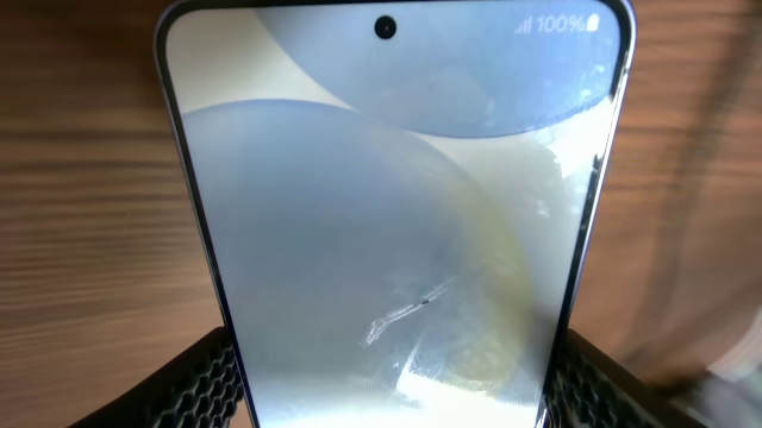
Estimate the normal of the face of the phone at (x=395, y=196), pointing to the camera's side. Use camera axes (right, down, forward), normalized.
(-0.04, 0.42, -0.91)
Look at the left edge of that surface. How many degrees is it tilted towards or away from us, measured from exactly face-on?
0°.
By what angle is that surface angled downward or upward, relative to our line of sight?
22° down.
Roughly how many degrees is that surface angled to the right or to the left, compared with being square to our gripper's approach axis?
2° left.
